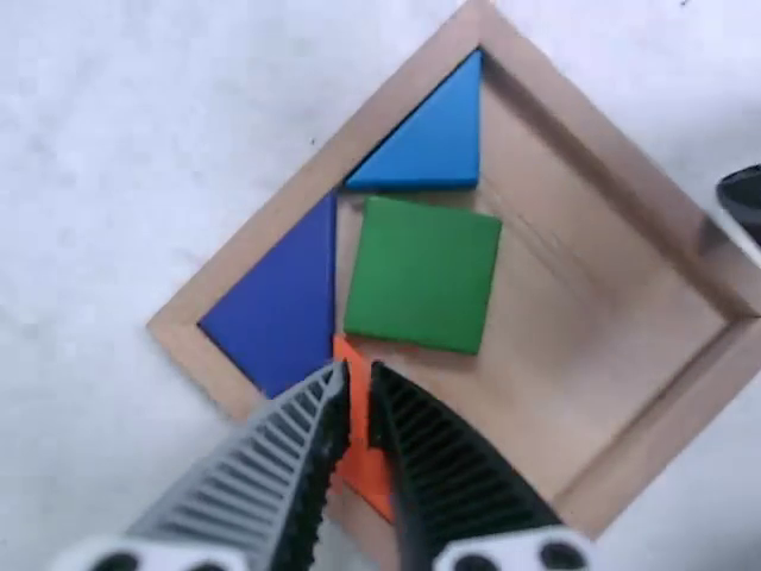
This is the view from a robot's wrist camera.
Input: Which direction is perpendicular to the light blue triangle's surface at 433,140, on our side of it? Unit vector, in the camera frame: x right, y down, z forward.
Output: [-0.03, -0.10, -0.99]
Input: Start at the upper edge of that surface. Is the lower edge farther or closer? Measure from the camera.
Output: Closer
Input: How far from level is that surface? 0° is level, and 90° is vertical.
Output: 2°
